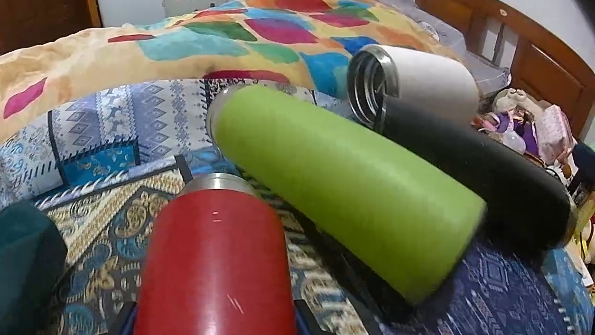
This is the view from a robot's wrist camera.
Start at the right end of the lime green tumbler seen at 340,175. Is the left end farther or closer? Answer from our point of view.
Farther.
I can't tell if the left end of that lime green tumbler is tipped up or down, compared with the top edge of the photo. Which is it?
Up.
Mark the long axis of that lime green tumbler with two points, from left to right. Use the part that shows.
212,102 and 455,265
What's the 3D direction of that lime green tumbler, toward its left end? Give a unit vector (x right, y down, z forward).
(-0.72, -0.47, 0.51)
